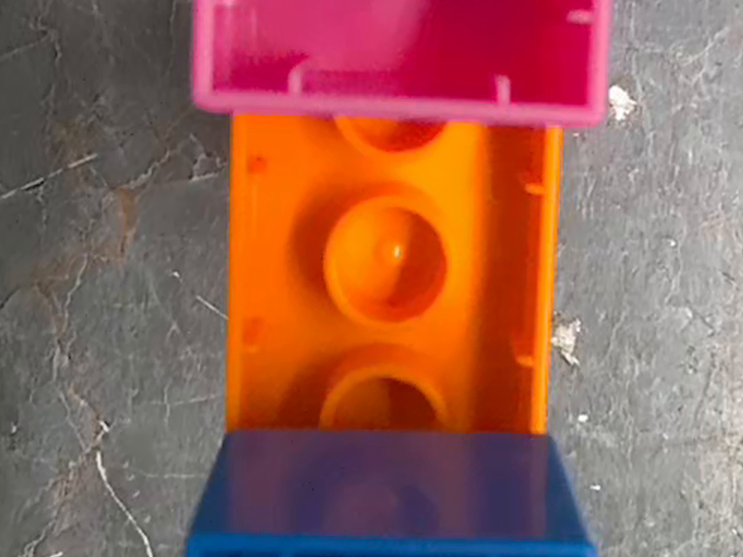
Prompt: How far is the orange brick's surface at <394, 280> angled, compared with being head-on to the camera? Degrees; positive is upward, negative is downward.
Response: -17

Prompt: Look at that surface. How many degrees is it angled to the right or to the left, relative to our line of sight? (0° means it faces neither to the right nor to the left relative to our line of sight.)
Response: Left by 2 degrees

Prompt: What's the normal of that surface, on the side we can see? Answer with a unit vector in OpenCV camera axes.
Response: [-0.06, 0.29, -0.96]

